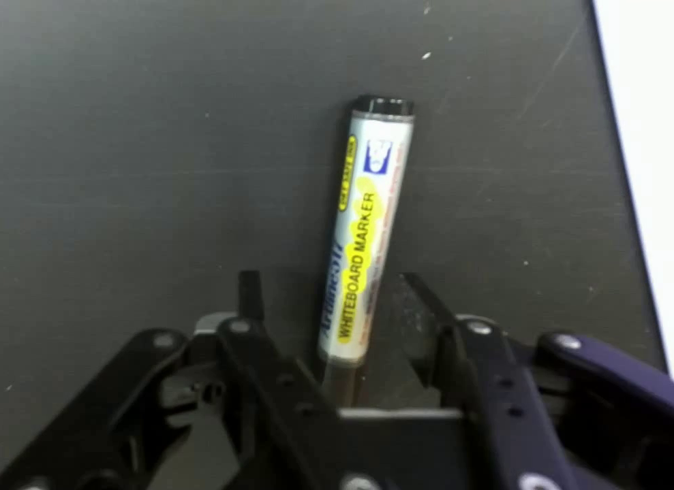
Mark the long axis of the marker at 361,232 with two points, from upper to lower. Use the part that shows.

382,96 and 341,364

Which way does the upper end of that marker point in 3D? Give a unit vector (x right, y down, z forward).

[0.12, -0.93, -0.36]

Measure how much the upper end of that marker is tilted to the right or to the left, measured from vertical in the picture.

9 degrees to the right.

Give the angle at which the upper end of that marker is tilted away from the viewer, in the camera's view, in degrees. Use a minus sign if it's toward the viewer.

-21

